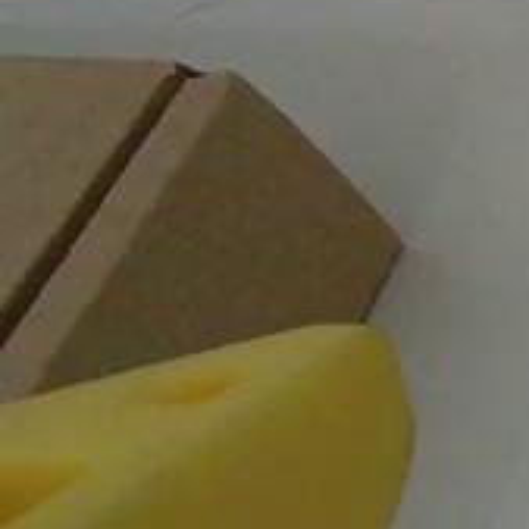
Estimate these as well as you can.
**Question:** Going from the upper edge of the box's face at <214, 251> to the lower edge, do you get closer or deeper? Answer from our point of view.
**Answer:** Deeper.

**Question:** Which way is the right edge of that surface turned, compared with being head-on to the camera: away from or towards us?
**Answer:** Away.

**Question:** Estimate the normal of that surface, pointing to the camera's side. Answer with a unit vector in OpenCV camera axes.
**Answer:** x=0.72, y=0.12, z=-0.69

